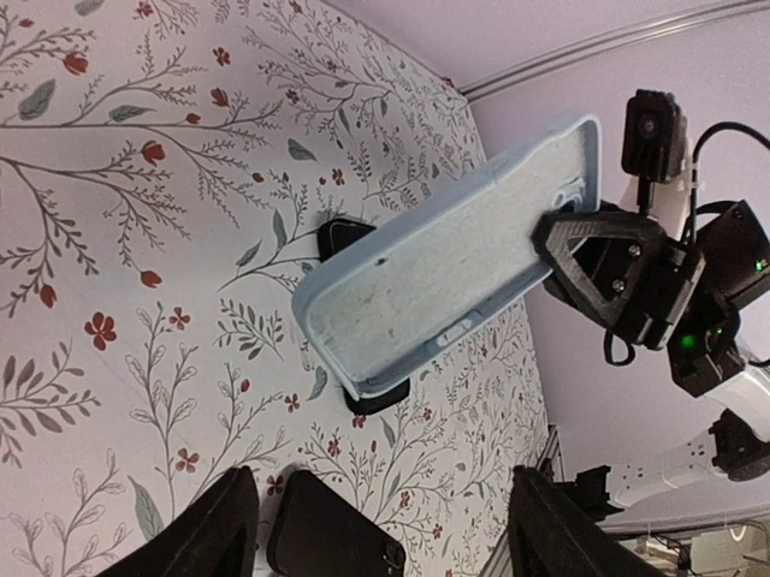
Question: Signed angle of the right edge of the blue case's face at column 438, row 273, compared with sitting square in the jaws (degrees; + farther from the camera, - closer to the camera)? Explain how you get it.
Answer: Normal (right, down, forward): (0.48, 0.60, -0.64)
Line between the fingertips: (1.00, 0.00, 0.00)
Result: 28

